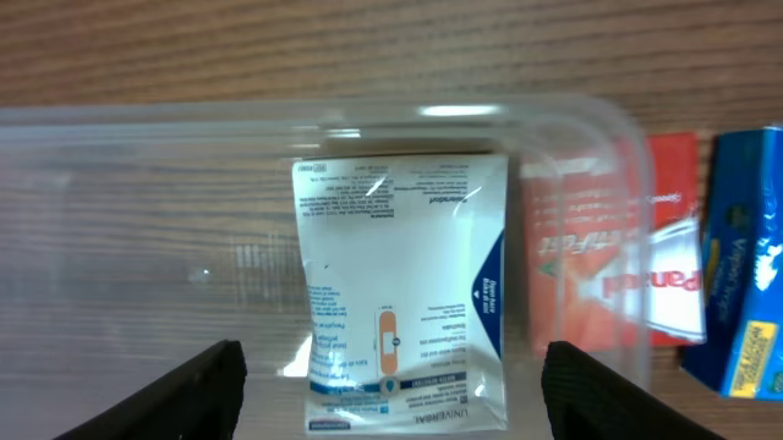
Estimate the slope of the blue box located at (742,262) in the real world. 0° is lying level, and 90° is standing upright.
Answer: 8°
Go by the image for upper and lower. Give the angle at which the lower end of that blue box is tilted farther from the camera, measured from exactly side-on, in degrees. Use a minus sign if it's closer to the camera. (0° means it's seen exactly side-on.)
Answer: 2
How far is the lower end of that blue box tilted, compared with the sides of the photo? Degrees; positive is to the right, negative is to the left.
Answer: -3
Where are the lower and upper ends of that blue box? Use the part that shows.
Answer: (736,399) and (749,129)
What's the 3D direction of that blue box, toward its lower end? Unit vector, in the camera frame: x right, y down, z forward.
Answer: [-0.06, 1.00, 0.00]
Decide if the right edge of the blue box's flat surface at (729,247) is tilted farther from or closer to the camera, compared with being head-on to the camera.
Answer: closer to the camera
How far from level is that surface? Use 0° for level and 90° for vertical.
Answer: 89°
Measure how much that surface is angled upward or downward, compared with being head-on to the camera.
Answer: 8° upward
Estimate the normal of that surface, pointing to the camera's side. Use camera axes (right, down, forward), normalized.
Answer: [-0.99, -0.10, 0.04]
